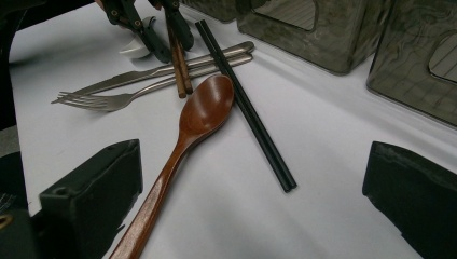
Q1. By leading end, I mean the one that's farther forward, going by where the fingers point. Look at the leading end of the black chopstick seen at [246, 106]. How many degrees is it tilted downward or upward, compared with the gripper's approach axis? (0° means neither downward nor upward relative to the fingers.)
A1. 31 deg up.

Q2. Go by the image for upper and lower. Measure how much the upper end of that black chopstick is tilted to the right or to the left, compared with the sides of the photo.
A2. 29 deg left.

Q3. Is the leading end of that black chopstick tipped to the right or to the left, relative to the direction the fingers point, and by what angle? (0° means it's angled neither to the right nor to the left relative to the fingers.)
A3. 21 deg left.

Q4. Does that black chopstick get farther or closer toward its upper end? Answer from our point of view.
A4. Farther.

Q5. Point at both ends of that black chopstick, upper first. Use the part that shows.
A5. [199, 20] and [291, 189]

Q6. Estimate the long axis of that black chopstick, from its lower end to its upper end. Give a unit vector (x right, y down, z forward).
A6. [-0.31, -0.72, 0.62]

